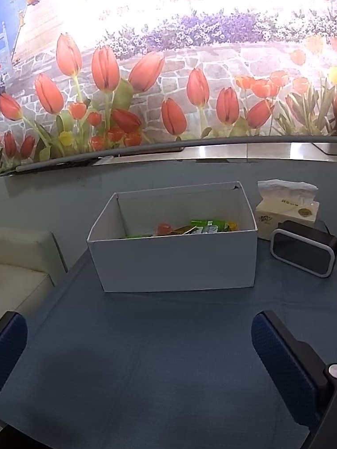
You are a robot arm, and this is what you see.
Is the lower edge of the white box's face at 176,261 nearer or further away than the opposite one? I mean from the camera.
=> Further away.
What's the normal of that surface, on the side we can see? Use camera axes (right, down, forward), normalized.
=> (-0.08, 0.50, -0.86)
